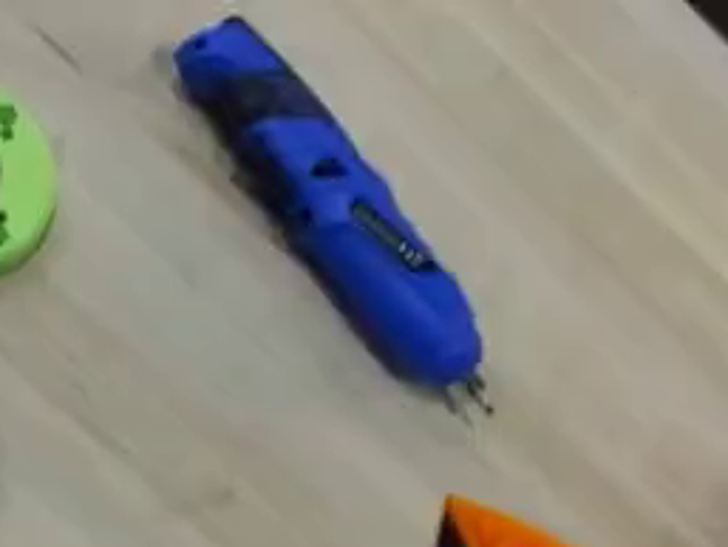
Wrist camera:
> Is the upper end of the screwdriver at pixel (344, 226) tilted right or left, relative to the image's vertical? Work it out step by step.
Ends: upper (200, 28); lower (483, 416)
Result: Left
